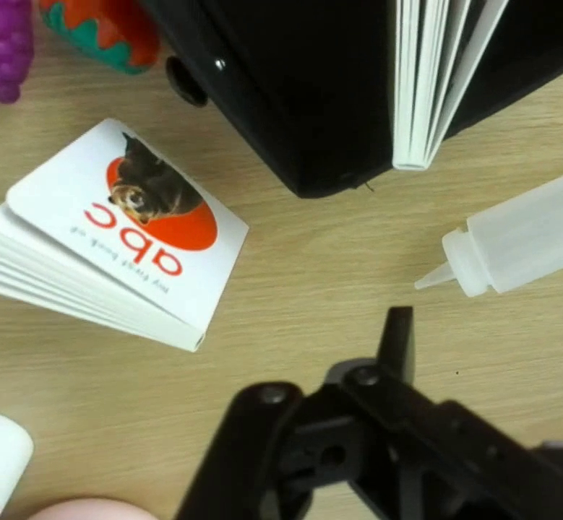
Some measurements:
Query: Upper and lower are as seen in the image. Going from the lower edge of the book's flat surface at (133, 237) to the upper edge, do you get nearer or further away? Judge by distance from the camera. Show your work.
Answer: Normal (right, down, forward): x=0.66, y=-0.56, z=-0.49
Result: further away
